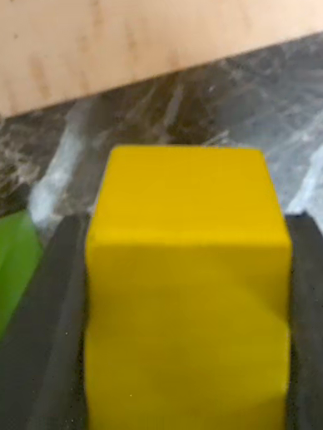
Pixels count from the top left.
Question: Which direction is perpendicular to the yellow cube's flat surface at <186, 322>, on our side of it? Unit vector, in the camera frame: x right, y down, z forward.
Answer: x=-0.06, y=0.41, z=-0.91

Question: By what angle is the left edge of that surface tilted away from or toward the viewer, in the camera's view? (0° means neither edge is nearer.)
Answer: 1° away from the viewer.

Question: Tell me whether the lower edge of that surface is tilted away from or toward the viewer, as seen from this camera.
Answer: Away from the viewer.

